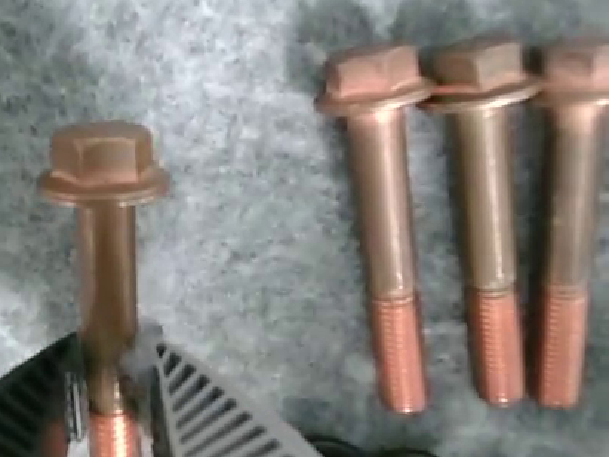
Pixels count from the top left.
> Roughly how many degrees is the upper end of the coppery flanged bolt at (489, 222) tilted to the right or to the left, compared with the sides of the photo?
4 degrees left
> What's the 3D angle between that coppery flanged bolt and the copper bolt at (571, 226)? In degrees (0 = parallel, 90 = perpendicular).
5 degrees
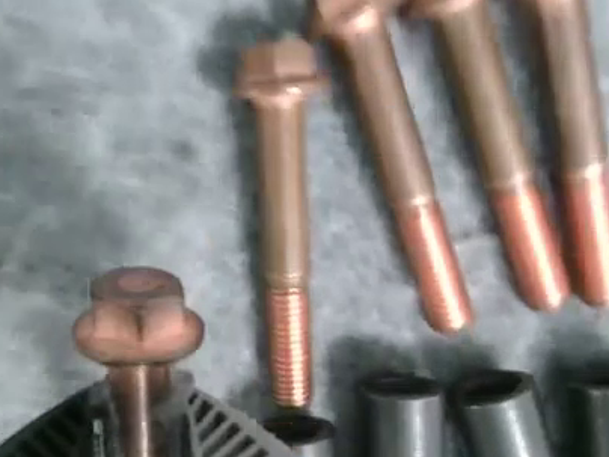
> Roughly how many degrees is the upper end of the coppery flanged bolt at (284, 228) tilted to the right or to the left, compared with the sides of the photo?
2 degrees left
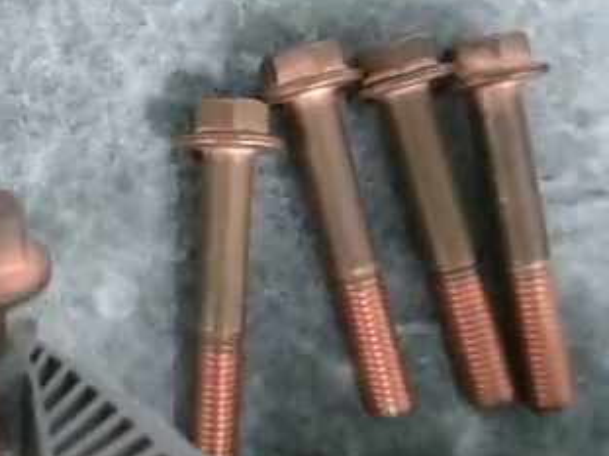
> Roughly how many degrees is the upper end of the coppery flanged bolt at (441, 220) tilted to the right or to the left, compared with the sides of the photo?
15 degrees left
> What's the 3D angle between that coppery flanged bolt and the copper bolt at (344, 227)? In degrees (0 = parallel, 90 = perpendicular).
2 degrees
